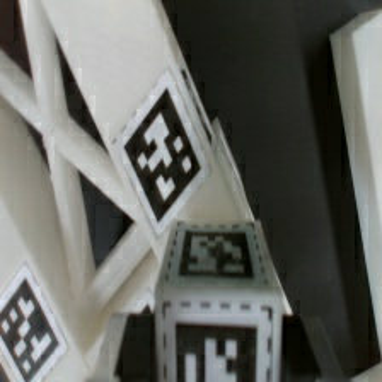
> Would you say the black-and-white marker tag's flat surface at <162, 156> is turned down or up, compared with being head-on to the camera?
down
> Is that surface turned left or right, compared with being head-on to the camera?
left
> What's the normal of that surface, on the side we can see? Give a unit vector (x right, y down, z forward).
x=-0.08, y=0.23, z=-0.97
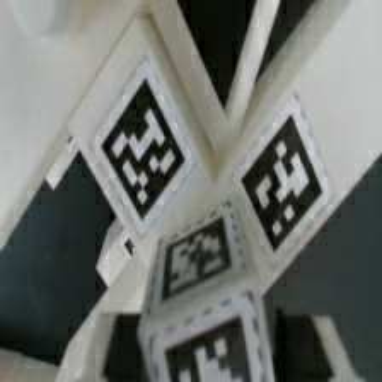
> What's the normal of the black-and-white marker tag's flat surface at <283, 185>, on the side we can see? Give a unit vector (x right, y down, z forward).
x=-0.01, y=0.33, z=-0.94
